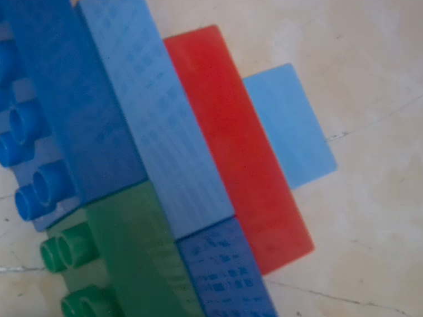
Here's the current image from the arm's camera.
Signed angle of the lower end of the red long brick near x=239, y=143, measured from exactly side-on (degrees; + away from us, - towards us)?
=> -2
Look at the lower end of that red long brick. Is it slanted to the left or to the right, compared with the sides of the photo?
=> Right
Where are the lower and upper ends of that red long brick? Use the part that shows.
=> x=291, y=266 and x=188, y=24
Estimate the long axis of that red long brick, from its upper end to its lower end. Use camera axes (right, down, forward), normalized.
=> [0.40, 0.92, -0.03]
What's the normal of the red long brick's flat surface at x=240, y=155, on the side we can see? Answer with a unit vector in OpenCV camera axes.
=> [0.60, -0.28, -0.75]
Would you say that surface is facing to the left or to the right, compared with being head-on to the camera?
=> Right
